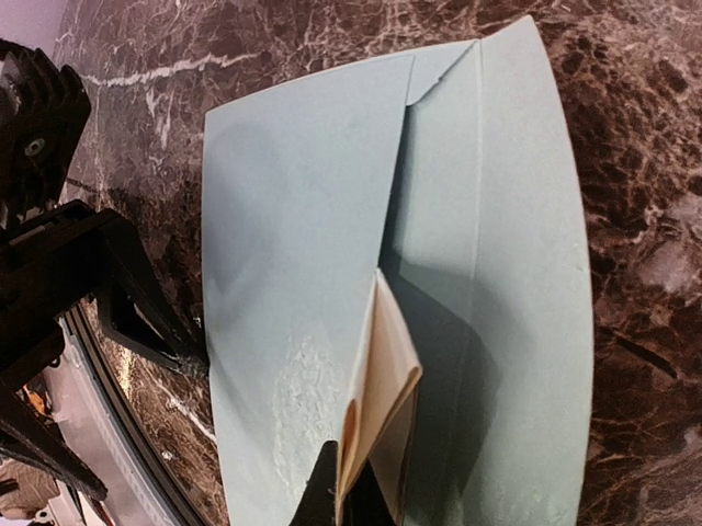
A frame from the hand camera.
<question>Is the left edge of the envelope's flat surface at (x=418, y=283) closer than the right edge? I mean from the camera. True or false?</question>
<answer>false</answer>
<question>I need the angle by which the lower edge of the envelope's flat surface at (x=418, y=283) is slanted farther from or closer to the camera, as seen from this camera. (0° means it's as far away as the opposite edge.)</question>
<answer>7° farther</answer>
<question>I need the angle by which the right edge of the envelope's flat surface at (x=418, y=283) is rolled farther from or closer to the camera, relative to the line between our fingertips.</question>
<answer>37° closer</answer>
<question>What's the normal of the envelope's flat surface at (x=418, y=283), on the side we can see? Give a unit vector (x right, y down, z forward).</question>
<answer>x=-0.59, y=0.07, z=-0.80</answer>
